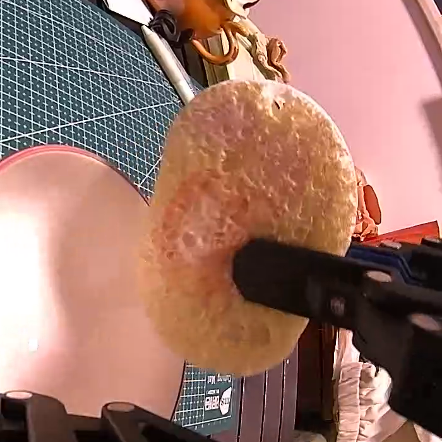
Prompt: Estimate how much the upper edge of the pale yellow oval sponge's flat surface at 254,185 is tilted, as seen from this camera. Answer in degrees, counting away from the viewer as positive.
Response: -11

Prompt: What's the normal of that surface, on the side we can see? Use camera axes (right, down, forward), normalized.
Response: [-0.21, 0.26, -0.94]

